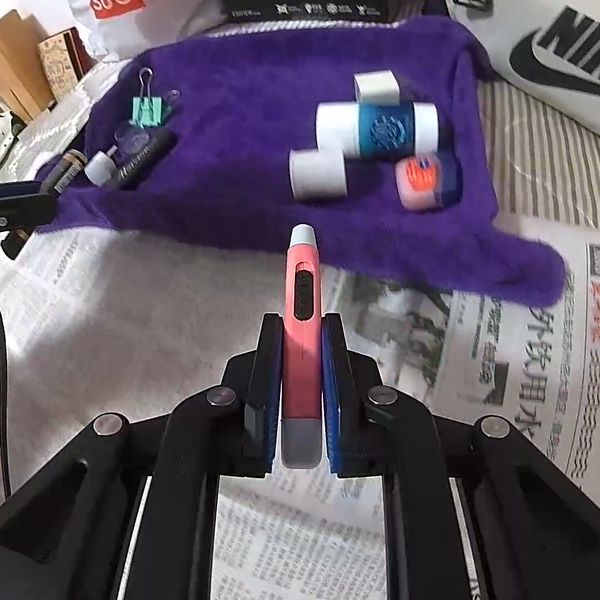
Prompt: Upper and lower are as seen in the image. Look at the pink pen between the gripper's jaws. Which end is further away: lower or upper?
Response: Upper

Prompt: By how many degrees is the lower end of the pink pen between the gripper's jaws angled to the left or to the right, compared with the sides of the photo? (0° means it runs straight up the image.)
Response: 0°

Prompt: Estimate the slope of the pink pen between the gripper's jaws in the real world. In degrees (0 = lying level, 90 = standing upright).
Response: 0°

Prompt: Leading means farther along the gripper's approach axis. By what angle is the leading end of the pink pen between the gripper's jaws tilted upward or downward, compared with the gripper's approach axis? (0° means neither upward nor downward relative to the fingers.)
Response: Up by 38°

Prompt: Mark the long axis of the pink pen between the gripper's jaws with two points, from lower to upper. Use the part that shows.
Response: (301, 468) and (302, 225)

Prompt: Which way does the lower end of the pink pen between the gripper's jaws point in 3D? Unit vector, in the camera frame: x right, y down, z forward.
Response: (-0.01, 0.90, -0.44)

